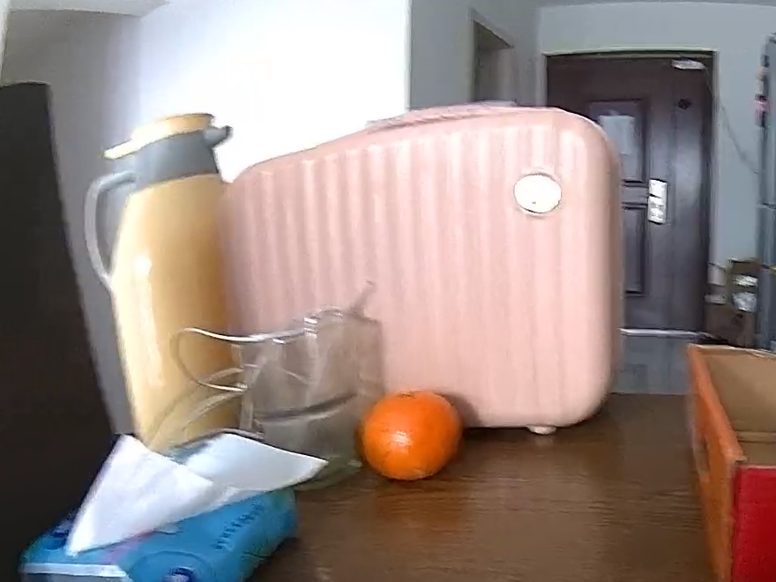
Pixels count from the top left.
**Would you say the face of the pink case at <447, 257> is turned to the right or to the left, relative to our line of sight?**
Left.

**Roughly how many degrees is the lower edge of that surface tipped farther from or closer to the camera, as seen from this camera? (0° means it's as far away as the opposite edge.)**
Farther by 5 degrees.

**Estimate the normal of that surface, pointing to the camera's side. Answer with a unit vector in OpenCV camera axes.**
x=-0.37, y=0.15, z=-0.92

